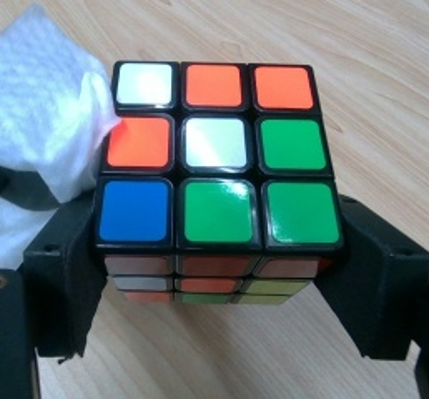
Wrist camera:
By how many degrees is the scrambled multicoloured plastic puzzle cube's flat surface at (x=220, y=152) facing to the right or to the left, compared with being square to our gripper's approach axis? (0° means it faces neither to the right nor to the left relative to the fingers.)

Left by 1°.

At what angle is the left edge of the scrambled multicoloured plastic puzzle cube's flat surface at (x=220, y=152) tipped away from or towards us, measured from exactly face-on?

Towards by 7°.

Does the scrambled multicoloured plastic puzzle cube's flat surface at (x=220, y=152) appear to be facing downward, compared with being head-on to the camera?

Nope.

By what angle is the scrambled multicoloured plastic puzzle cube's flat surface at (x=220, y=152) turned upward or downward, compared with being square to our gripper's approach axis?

Up by 44°.

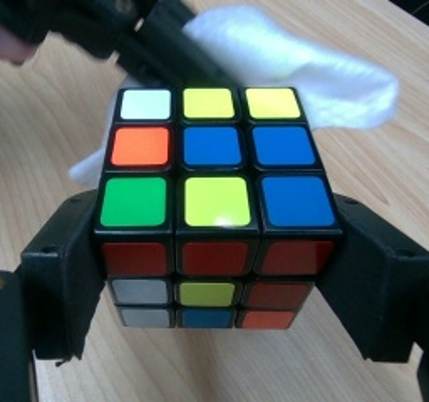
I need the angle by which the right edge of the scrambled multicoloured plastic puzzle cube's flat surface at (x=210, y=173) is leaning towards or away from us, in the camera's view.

Away by 4°.

